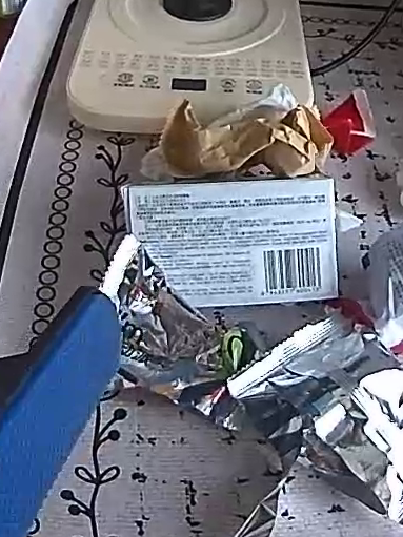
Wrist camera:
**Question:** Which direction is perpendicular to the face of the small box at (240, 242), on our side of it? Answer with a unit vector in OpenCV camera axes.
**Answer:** [-0.02, 0.19, -0.98]

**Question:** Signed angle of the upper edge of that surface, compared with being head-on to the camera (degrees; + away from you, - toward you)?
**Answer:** -9

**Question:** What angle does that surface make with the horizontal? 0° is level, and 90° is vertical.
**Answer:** 48°

